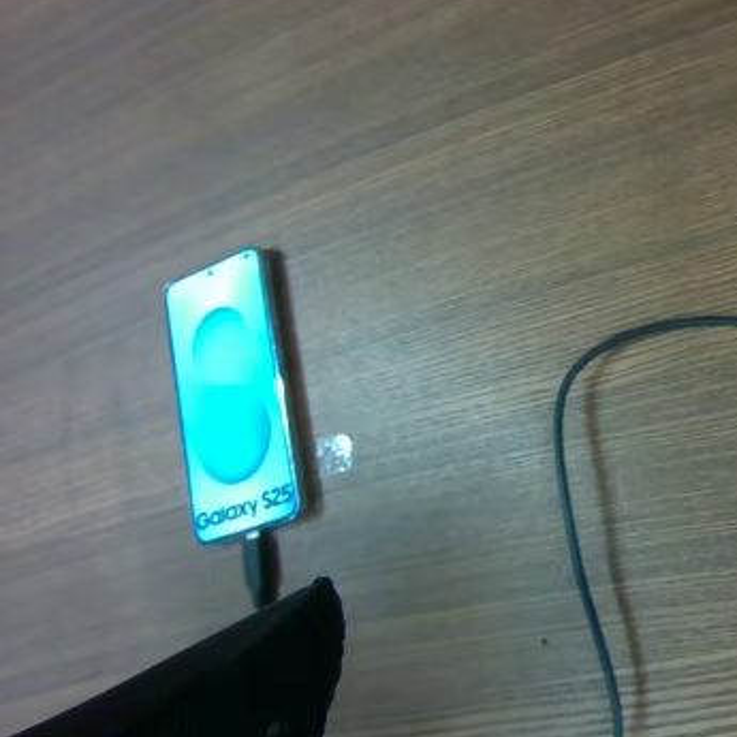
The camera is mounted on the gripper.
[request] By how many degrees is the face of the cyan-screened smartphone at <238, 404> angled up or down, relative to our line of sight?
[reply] up by 7°
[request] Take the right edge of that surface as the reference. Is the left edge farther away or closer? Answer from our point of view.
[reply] farther away
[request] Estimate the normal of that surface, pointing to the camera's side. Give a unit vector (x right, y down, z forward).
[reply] (-0.65, -0.12, -0.75)
